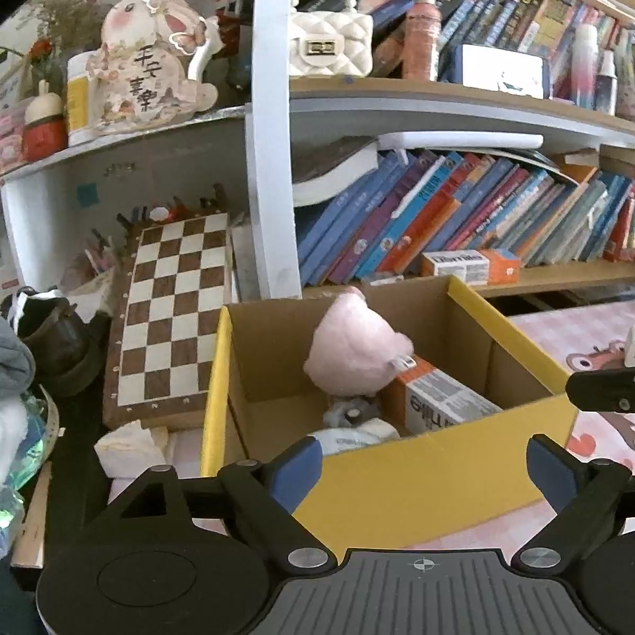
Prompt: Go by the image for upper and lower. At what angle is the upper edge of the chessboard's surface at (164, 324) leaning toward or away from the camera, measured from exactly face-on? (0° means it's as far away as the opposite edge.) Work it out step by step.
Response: Normal (right, down, forward): (-0.04, -0.56, -0.83)
Result: Away by 36°

